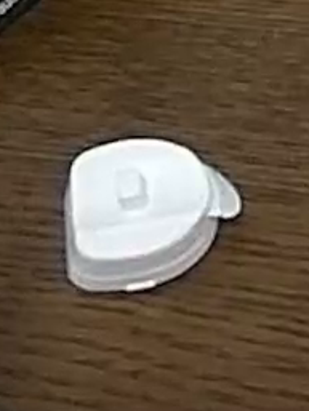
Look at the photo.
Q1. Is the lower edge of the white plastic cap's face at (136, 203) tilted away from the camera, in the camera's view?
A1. no

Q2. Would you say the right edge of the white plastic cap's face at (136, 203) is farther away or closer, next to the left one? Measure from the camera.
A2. closer

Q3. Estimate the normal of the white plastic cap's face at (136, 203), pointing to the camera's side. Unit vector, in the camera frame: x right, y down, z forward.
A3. [-0.20, -0.60, -0.77]

